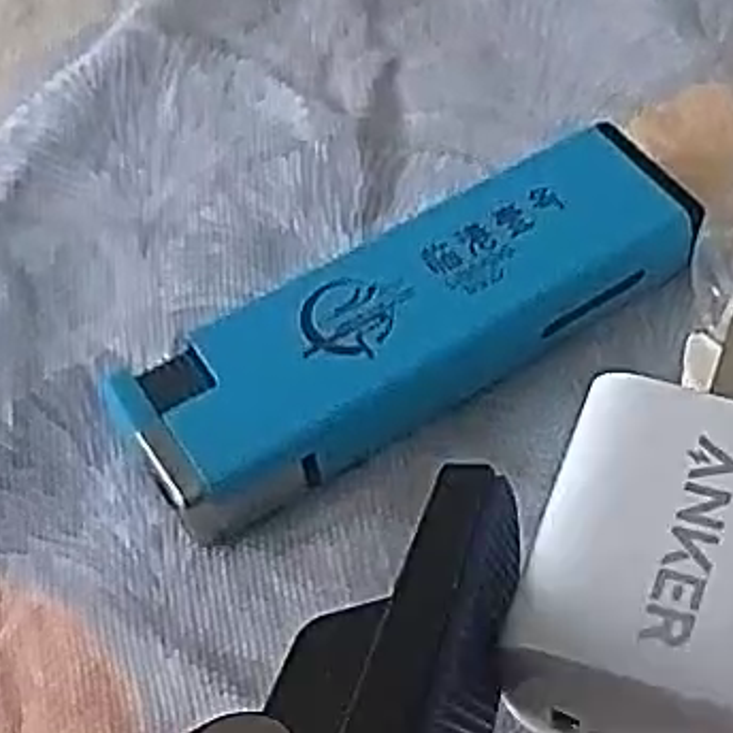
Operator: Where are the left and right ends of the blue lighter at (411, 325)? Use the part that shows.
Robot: (147, 479) and (677, 169)
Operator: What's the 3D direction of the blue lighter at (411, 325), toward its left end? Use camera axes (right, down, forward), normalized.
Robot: x=-0.83, y=0.49, z=-0.25
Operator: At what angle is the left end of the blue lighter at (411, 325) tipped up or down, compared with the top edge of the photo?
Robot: Down by 30 deg
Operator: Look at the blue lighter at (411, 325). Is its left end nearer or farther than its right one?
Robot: Nearer
